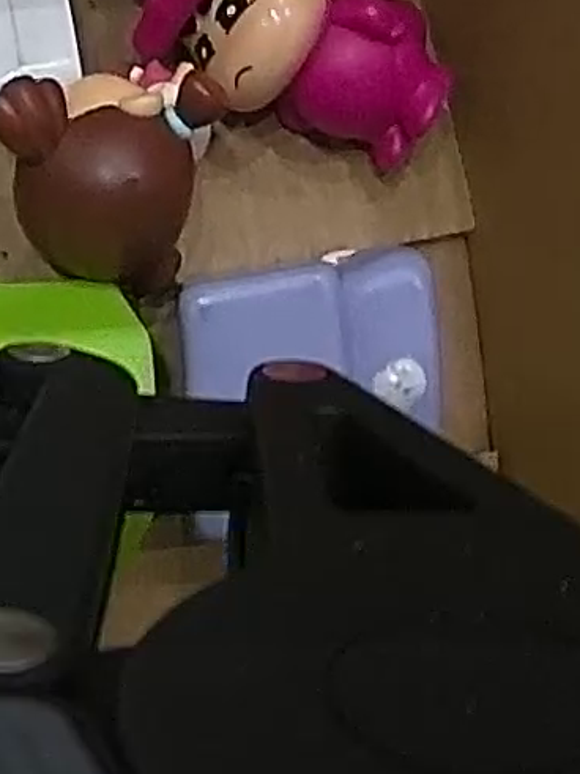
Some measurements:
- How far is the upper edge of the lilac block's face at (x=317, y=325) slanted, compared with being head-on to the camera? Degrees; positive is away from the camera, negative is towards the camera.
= 0
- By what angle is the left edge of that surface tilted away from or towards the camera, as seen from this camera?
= 7° towards.
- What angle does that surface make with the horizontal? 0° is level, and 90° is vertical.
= 11°.
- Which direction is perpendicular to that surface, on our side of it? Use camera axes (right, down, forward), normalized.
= (0.10, 0.06, -0.99)
